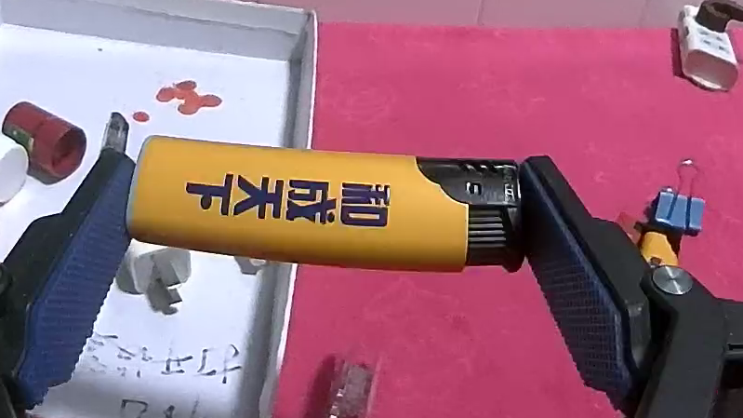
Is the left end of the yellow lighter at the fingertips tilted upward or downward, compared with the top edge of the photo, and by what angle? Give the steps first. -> Ends: left (132, 185); right (523, 220)
Result: up by 5 degrees
